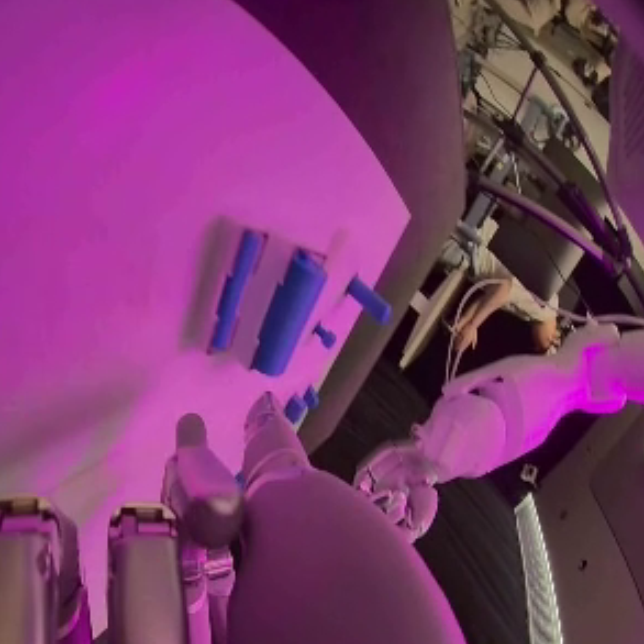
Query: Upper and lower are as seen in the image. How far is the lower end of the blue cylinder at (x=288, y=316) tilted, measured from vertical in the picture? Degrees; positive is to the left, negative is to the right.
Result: 24
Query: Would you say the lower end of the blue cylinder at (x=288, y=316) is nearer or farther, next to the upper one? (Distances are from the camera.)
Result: farther
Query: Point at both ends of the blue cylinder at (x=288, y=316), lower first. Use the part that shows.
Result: (x=263, y=373) and (x=314, y=258)
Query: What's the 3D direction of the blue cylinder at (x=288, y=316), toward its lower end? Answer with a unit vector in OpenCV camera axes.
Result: (-0.50, 0.80, 0.33)
